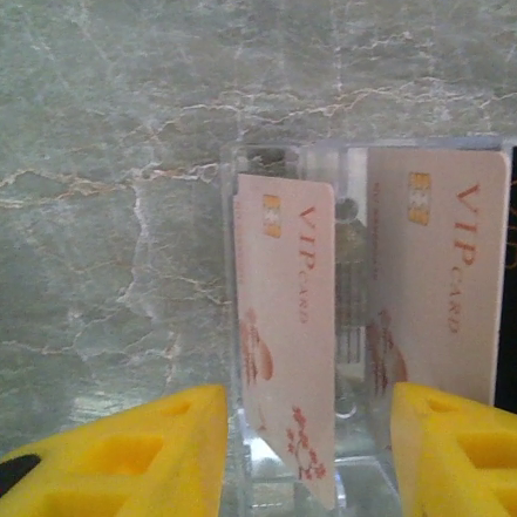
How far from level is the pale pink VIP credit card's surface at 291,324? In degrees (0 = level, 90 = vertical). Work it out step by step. Normal (right, down, forward): (-0.88, 0.15, -0.45)
Up: (-0.02, 0.24, -0.97)
Result: 61°.
